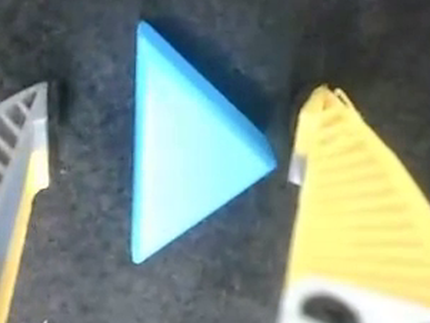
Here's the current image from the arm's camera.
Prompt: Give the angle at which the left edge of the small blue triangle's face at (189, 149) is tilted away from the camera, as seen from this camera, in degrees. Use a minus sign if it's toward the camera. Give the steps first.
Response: Normal (right, down, forward): x=0.11, y=0.58, z=-0.81
Result: -6

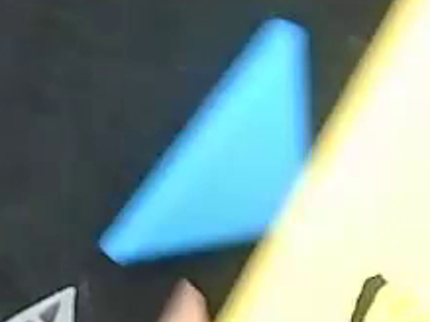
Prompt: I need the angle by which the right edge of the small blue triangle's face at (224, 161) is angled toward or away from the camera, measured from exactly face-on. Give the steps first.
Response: Normal (right, down, forward): x=0.17, y=0.06, z=-0.98
Result: 11 deg away from the camera

